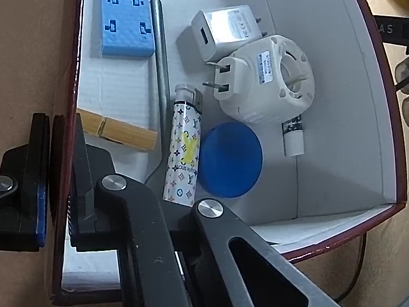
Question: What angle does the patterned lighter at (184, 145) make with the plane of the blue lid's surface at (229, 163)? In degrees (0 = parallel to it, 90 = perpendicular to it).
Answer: 6°.

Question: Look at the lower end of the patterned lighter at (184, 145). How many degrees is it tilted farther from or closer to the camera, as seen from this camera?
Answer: Closer by 16°.

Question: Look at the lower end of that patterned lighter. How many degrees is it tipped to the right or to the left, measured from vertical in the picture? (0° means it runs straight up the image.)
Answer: Left by 4°.

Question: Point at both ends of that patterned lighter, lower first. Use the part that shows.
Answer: (178, 205) and (187, 86)

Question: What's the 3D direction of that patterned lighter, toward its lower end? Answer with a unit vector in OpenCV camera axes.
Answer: x=-0.02, y=0.97, z=-0.24

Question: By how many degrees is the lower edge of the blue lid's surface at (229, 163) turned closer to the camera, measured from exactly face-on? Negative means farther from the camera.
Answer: 6

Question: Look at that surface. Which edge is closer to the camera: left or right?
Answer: Left.

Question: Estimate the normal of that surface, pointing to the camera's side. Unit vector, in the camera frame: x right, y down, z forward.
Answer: x=0.46, y=-0.11, z=-0.88

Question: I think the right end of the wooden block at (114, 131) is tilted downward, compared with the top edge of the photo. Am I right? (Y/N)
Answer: Y

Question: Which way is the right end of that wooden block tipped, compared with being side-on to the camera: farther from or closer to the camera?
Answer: Farther.

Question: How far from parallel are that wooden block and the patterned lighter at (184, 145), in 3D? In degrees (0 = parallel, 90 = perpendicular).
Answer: 82°.

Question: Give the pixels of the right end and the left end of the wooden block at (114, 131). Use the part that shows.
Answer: (155, 144) and (74, 116)

